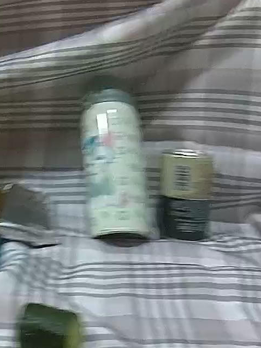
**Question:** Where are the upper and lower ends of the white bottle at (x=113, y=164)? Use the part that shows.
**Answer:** (x=104, y=87) and (x=120, y=242)

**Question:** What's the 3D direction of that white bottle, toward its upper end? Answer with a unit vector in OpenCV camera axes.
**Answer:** x=-0.08, y=-0.91, z=0.40

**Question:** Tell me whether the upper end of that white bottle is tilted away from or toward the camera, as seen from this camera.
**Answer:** away from the camera

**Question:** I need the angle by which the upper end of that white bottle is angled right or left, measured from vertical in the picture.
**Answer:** left by 6 degrees

